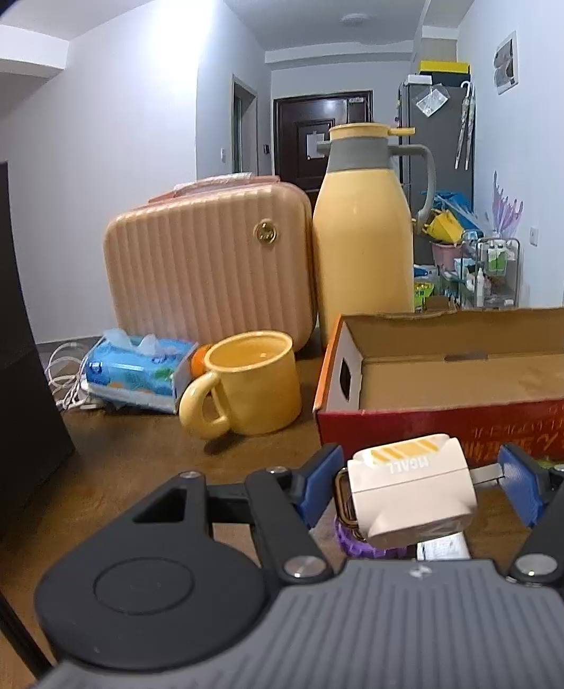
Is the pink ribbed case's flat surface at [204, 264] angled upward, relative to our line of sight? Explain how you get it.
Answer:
Normal (right, down, forward): [-0.14, 0.38, -0.91]
Result: nope
